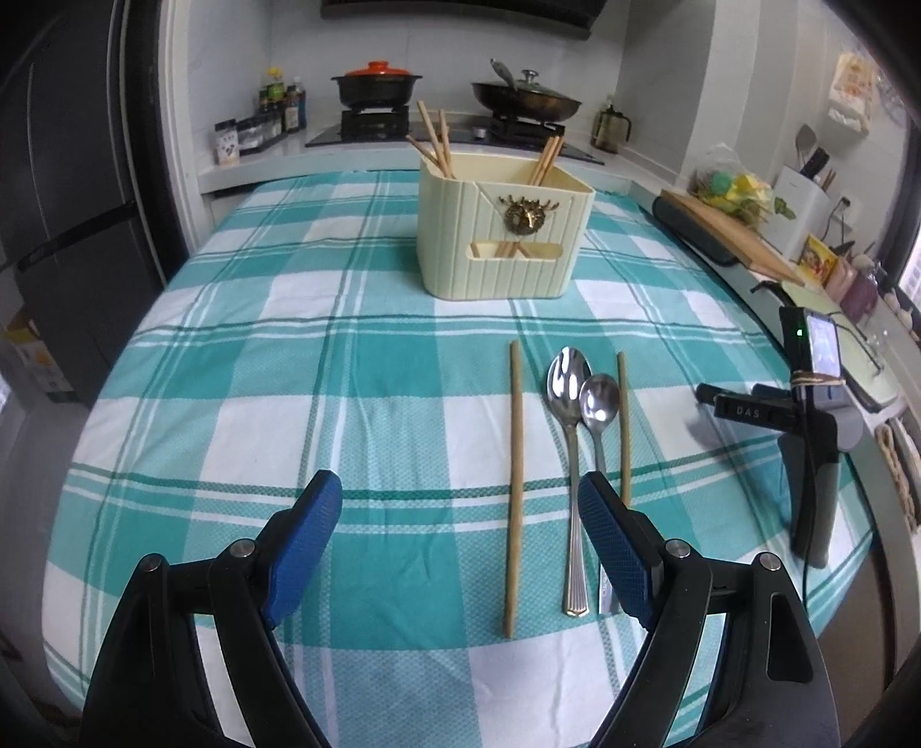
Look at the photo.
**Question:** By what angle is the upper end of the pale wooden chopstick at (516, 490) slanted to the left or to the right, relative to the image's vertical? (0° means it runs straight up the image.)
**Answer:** 1° right.

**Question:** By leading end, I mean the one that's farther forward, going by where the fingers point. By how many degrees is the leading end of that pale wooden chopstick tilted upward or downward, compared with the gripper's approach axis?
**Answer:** 32° up.

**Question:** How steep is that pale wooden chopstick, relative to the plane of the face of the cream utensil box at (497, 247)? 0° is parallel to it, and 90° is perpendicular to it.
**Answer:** 73°.

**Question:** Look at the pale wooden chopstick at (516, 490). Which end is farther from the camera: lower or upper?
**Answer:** Upper.

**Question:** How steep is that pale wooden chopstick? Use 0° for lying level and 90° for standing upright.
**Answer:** 0°.

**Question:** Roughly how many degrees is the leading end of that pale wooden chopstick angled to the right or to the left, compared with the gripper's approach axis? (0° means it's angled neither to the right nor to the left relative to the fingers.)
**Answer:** 7° right.

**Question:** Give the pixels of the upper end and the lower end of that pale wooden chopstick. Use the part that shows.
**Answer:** (515, 339) and (509, 638)

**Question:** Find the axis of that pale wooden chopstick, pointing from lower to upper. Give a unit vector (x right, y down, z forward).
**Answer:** x=0.10, y=-0.72, z=0.69

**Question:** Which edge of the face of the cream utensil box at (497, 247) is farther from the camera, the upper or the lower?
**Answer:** Lower.

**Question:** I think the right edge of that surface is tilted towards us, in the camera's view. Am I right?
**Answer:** No.

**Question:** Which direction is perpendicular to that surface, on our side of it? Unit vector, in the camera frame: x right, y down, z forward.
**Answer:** x=0.20, y=0.73, z=-0.65

